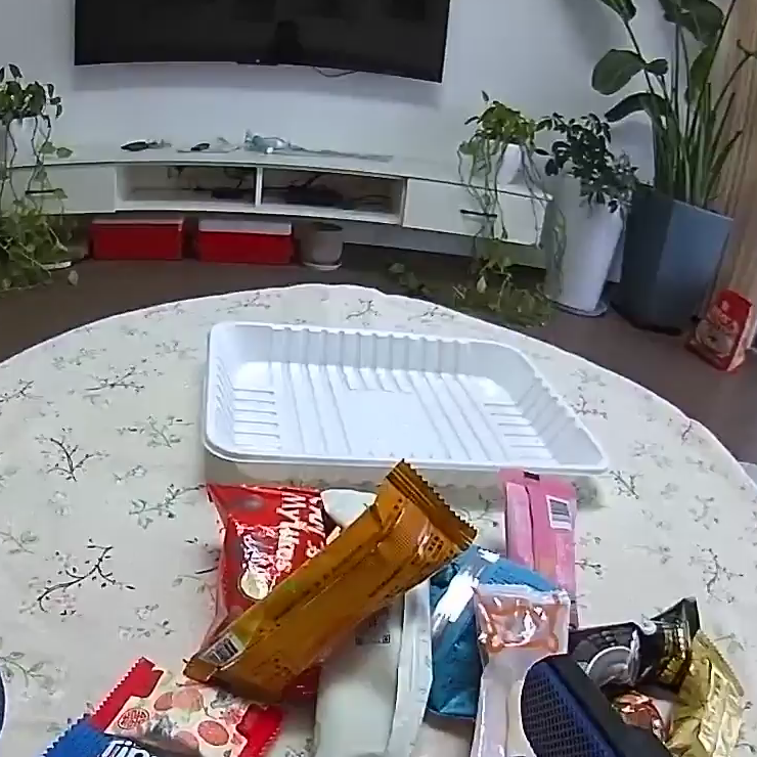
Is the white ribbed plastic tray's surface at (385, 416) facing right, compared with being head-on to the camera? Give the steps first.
Normal (right, down, forward): [0.16, -0.88, -0.45]
Result: Yep.
